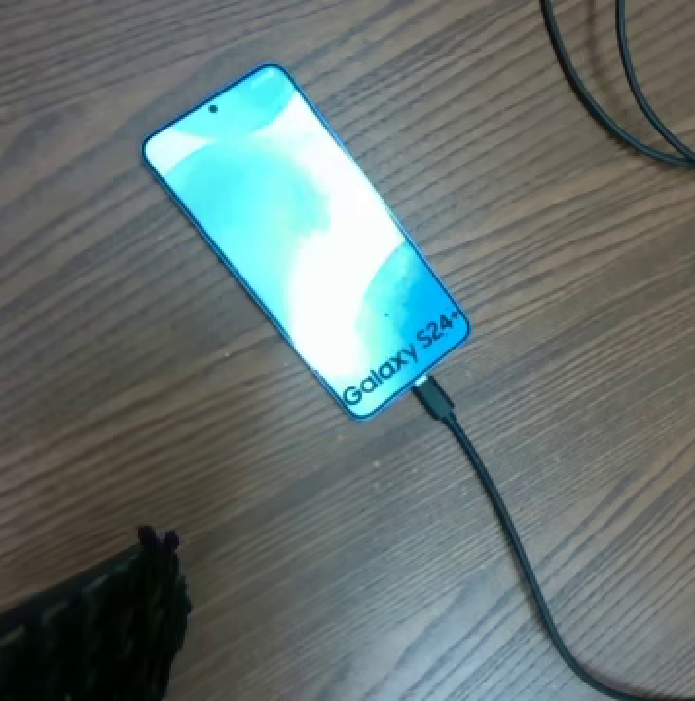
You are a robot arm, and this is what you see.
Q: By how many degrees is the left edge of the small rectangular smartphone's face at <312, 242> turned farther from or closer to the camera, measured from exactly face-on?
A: 2 degrees closer
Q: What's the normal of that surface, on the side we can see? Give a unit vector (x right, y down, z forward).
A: (0.08, 0.06, -0.99)
